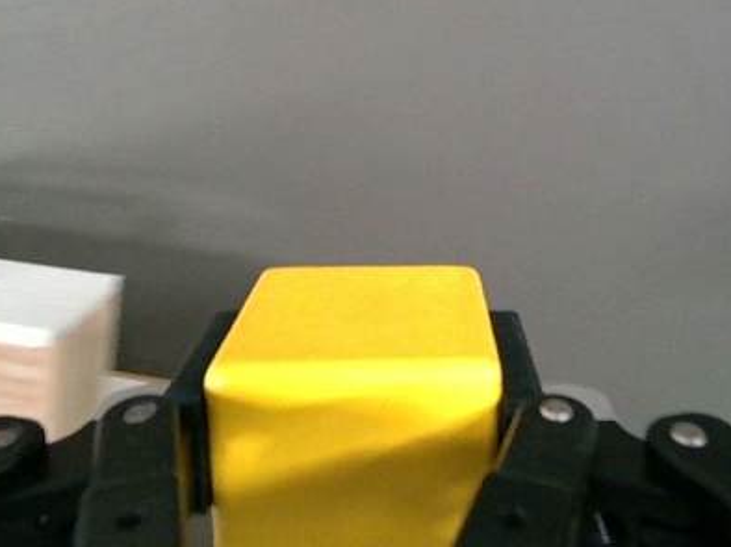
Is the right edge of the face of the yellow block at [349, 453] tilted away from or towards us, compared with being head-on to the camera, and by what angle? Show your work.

Normal (right, down, forward): [-0.04, 0.41, -0.91]
Result: Towards by 4°

